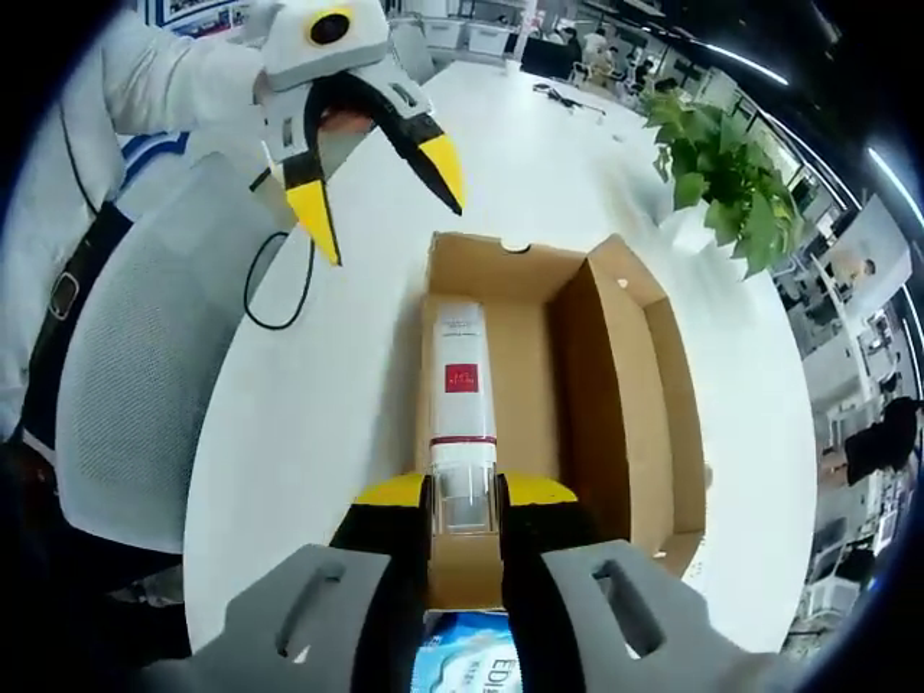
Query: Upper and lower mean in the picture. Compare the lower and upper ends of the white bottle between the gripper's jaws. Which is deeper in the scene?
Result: The upper end.
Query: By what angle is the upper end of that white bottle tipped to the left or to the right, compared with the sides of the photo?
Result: 2 degrees to the left.
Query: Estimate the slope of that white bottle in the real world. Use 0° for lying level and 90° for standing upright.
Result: 9 degrees.
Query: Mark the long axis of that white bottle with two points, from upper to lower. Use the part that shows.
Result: x=459, y=302 and x=467, y=532
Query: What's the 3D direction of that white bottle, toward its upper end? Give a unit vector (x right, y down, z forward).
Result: [-0.03, -0.82, 0.58]
